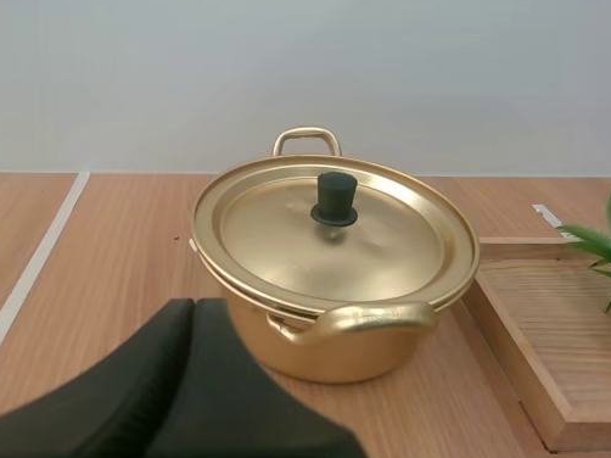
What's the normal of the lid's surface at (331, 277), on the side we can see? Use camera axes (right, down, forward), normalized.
[0.10, -0.82, -0.56]
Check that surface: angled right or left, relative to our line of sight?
right
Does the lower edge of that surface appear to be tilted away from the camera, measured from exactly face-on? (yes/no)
no
